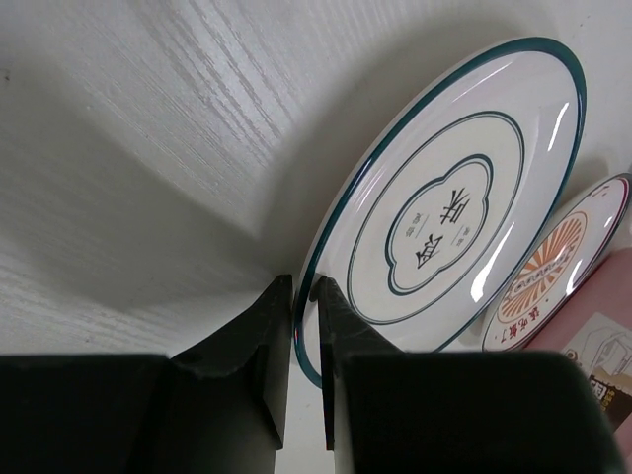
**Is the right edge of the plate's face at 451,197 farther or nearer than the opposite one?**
farther

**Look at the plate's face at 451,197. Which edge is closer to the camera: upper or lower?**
the upper edge

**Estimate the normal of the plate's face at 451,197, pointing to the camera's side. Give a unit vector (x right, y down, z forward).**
(0.53, 0.54, -0.65)

